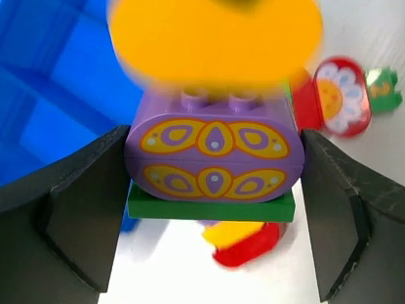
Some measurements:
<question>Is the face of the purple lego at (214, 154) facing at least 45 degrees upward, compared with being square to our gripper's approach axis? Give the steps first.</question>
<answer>Normal (right, down, forward): (-0.04, 0.58, -0.82)
Fingers: (0.05, -0.86, 0.51)
Result: No</answer>
